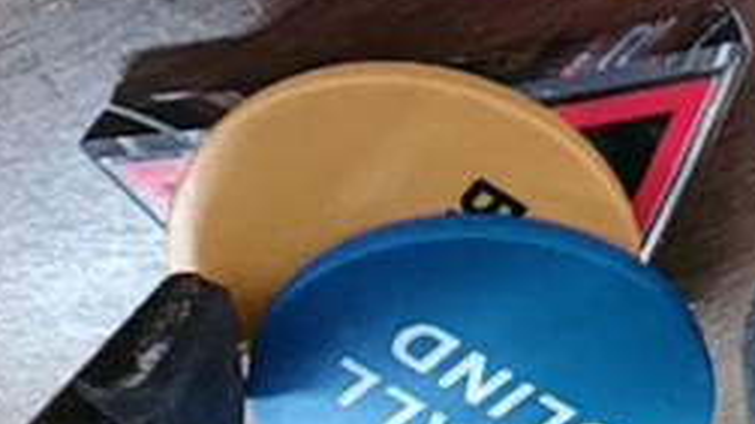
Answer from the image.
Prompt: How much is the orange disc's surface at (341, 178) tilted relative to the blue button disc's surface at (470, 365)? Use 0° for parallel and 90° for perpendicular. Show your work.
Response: Normal (right, down, forward): x=-0.15, y=0.47, z=-0.87
Other normal: x=-0.13, y=0.45, z=-0.88
Result: 2°.

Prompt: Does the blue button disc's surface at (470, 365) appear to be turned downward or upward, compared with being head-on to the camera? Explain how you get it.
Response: Normal (right, down, forward): x=-0.13, y=0.45, z=-0.88
Result: Down.

